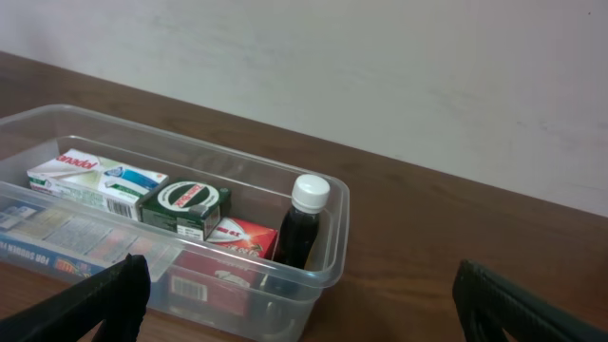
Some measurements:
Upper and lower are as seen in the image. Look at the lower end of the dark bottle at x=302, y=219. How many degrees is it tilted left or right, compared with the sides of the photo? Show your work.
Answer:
Ends: lower x=288, y=265; upper x=316, y=176
Result: 17° left
